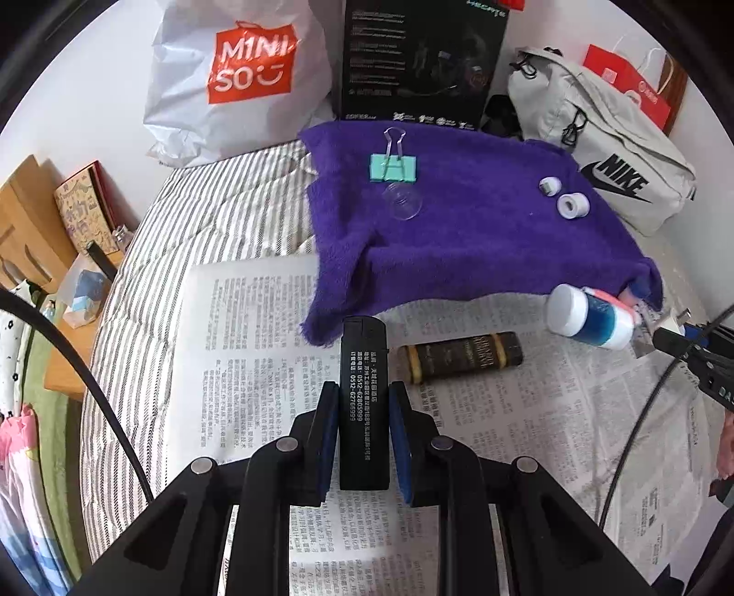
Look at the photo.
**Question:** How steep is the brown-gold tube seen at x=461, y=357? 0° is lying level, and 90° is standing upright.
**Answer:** 1°

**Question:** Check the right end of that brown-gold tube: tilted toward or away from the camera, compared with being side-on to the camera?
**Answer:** away from the camera

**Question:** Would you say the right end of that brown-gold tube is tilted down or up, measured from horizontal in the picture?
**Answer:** up

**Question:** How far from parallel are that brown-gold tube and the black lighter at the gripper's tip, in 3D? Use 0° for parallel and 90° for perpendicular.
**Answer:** 81°

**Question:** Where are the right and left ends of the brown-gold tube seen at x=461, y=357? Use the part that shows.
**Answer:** x=521, y=345 and x=400, y=367

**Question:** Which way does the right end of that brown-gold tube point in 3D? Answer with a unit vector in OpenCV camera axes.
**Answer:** [0.98, -0.11, 0.14]

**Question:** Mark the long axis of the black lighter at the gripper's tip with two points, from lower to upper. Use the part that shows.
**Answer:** x=363, y=490 and x=363, y=316

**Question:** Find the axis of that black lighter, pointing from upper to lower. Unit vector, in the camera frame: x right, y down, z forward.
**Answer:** [0.00, 0.85, -0.52]

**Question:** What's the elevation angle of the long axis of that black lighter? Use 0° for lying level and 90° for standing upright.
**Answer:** 4°

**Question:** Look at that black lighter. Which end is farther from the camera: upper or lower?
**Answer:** the upper end

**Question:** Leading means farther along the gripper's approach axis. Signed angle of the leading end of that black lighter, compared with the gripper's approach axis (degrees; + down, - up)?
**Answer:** -48

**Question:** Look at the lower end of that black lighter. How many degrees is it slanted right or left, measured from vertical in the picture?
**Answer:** 0°

